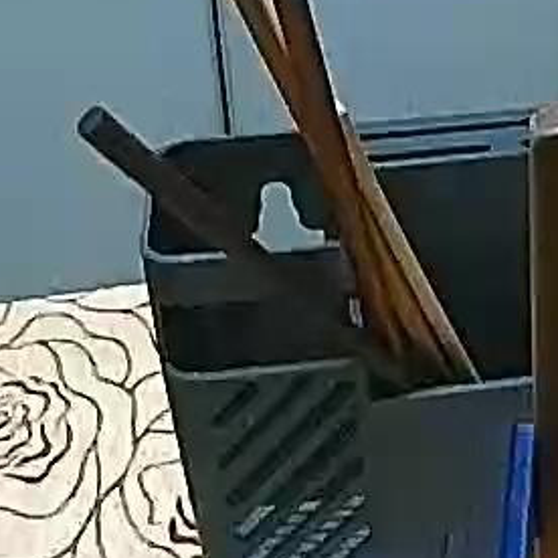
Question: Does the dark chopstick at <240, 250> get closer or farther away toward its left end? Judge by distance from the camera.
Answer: Closer

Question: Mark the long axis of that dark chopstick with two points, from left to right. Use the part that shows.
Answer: <85, 110> and <398, 386>

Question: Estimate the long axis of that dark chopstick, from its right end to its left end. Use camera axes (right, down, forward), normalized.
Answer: x=-0.55, y=-0.48, z=-0.69

